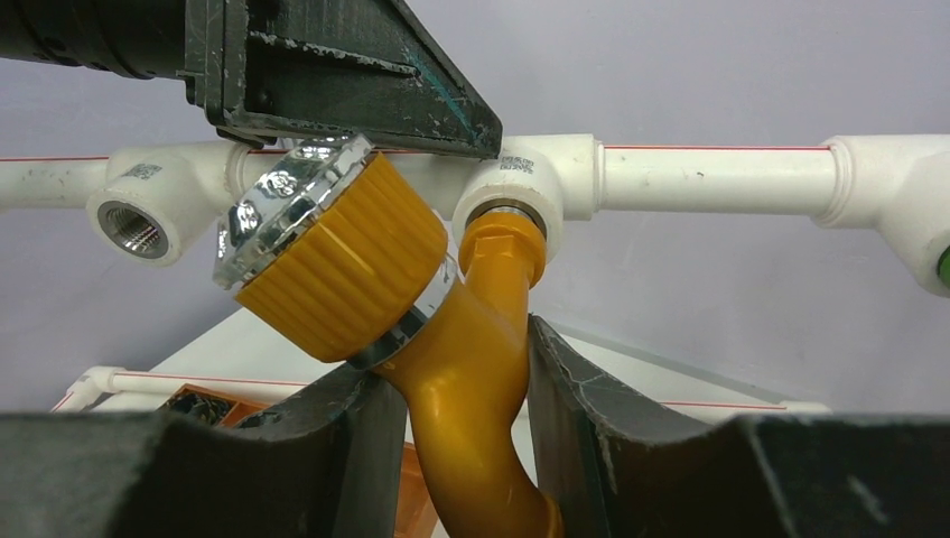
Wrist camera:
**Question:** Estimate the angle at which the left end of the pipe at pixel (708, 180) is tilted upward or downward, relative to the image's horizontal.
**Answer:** 0 degrees

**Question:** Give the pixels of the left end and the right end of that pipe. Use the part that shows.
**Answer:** (600, 181) and (836, 180)

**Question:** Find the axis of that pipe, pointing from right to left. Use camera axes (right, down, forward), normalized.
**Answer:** [-0.99, -0.02, 0.16]

